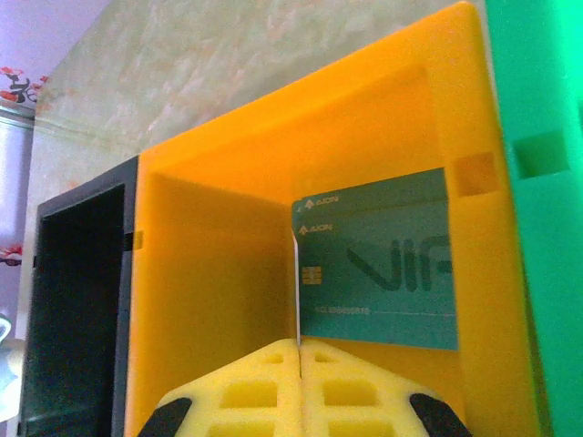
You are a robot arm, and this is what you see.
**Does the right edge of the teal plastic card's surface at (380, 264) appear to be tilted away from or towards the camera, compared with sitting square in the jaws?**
Towards.

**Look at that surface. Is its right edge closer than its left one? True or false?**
True.

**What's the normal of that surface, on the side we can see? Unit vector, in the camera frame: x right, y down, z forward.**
x=-0.63, y=-0.11, z=-0.77

